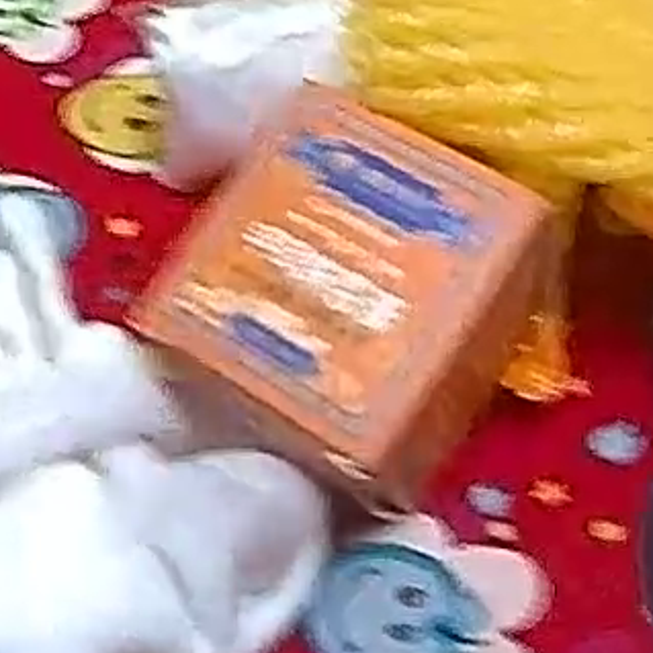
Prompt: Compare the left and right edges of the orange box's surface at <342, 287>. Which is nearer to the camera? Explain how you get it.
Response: Normal (right, down, forward): x=-0.15, y=-0.30, z=-0.94
Result: right

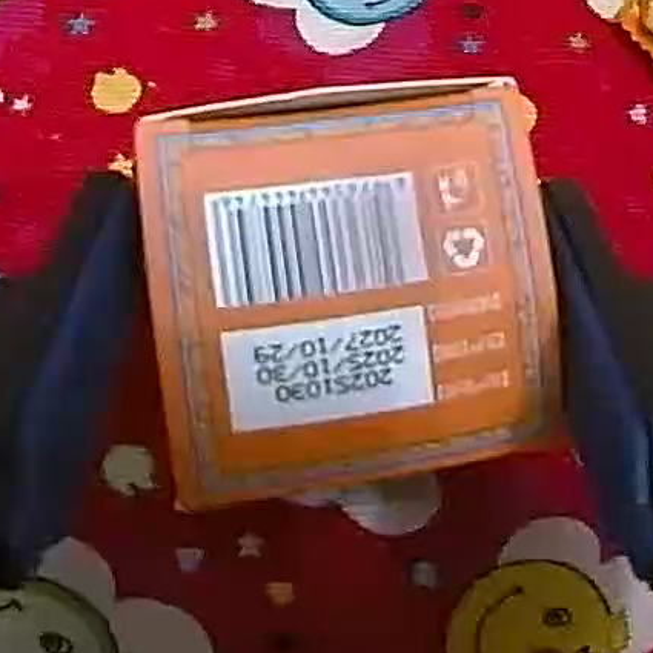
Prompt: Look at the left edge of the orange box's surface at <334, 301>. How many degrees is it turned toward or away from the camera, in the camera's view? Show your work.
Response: Normal (right, down, forward): x=0.10, y=0.05, z=-0.99
Result: 6 degrees toward

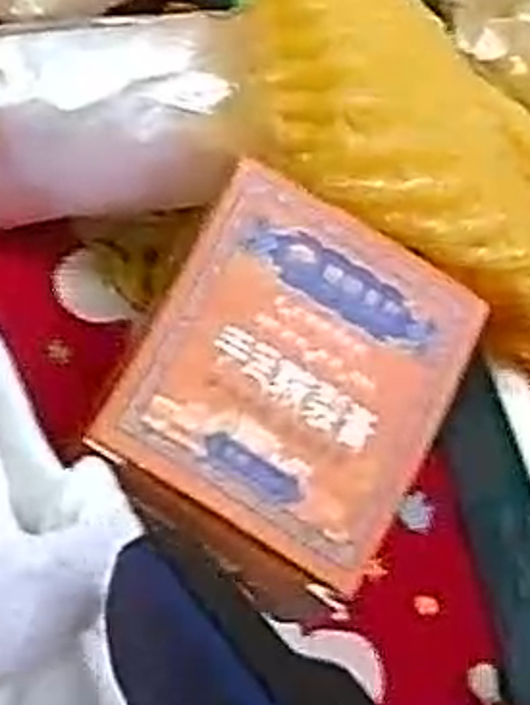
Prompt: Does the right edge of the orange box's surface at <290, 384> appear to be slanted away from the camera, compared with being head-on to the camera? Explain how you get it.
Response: Normal (right, down, forward): x=0.29, y=-0.22, z=-0.93
Result: yes

